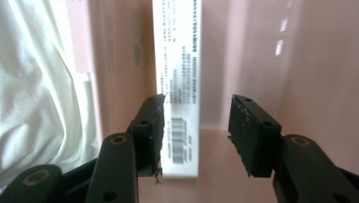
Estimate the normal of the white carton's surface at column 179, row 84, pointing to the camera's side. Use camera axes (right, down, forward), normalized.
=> x=-0.10, y=0.32, z=-0.94
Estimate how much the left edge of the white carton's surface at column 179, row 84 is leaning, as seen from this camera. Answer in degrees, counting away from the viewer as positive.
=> 6
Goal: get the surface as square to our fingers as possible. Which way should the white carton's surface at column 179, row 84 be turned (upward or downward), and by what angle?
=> turn it 1 degree up
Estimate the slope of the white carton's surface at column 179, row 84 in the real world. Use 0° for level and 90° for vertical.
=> 1 degree
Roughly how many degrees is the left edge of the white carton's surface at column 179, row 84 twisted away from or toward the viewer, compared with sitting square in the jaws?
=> 6 degrees away
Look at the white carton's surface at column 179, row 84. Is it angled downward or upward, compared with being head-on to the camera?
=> down
